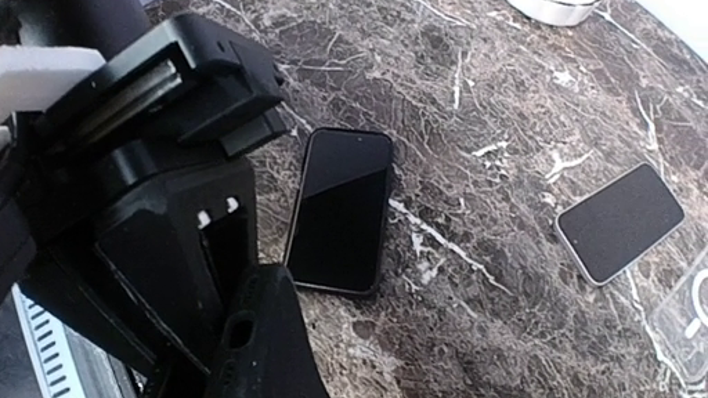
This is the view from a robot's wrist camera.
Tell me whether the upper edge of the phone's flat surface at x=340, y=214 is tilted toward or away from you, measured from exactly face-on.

away

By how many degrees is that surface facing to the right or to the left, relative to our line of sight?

right by 1°

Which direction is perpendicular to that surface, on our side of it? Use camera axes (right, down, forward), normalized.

x=0.03, y=-0.48, z=-0.88

